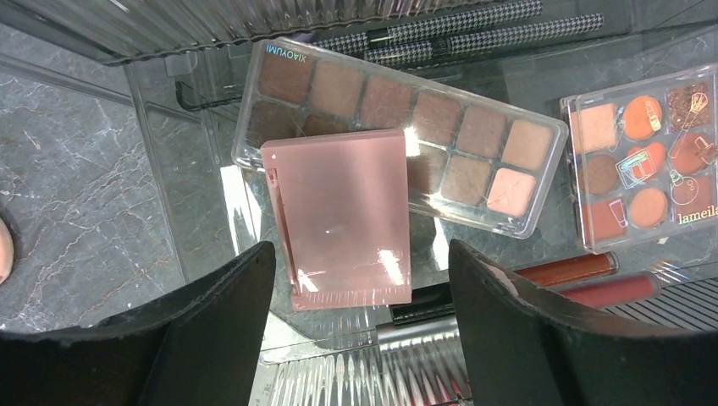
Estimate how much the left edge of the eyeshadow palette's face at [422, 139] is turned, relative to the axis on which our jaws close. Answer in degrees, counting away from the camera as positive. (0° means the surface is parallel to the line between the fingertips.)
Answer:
-4
